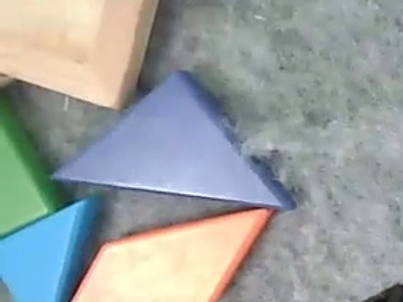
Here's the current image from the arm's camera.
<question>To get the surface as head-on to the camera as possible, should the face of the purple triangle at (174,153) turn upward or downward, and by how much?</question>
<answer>turn it 7° up</answer>
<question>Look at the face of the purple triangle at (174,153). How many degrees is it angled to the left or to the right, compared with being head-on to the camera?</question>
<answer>20° left</answer>
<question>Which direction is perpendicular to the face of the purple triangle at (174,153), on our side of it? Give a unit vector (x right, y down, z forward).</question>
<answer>x=-0.30, y=0.10, z=-0.95</answer>
